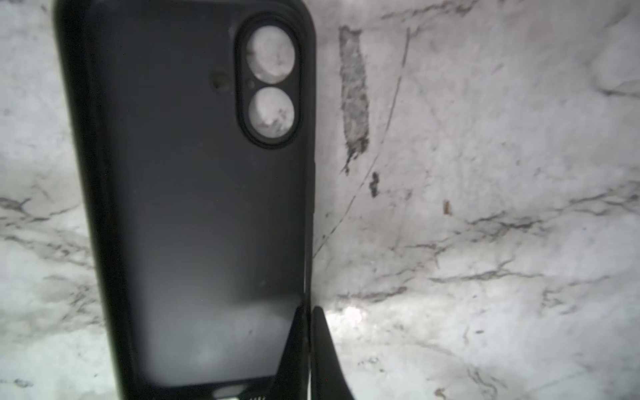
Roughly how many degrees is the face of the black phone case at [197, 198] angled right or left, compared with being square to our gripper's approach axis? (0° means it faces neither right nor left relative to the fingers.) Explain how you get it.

Normal (right, down, forward): (0.01, 0.27, -0.96)
Fingers: (-0.05, -0.48, 0.88)
Result: 2° left

